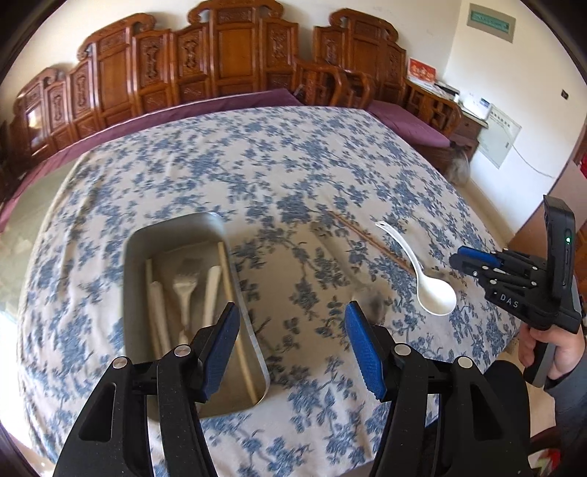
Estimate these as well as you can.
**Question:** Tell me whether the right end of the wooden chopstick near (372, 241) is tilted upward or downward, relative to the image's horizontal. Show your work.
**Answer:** Ends: right (415, 274); left (327, 209)
Result: down

